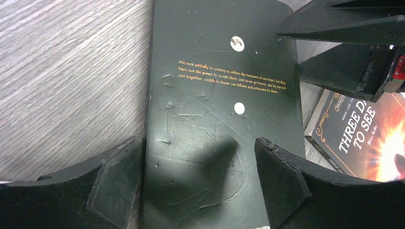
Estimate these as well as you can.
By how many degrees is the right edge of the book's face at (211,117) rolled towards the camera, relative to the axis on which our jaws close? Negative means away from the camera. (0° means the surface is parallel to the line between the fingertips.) -24
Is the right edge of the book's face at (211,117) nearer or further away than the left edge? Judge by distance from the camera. Further away
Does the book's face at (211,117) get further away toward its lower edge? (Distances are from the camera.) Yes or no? No
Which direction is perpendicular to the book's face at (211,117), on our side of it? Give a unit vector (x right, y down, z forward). (0.40, -0.17, -0.90)
